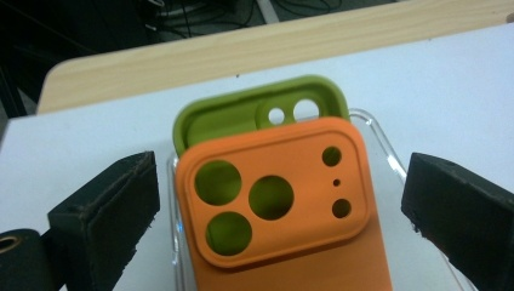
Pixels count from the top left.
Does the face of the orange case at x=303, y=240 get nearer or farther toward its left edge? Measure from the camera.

nearer

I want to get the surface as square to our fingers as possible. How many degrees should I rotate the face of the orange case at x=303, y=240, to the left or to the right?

turn it left by 6 deg

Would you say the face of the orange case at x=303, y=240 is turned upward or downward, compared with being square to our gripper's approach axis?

up

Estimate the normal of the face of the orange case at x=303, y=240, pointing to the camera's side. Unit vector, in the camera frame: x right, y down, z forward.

[0.10, 0.00, -1.00]

